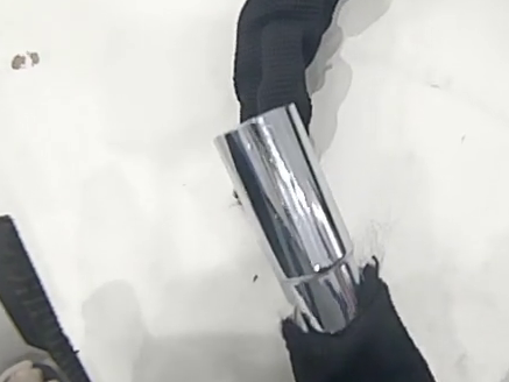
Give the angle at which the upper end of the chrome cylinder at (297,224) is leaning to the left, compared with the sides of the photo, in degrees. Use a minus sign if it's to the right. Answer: 20
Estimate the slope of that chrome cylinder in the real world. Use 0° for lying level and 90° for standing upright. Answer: 25°
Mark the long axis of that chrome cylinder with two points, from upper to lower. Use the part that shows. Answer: (257,115) and (337,332)
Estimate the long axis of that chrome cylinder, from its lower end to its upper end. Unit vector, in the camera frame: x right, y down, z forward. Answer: (-0.35, -0.94, -0.03)
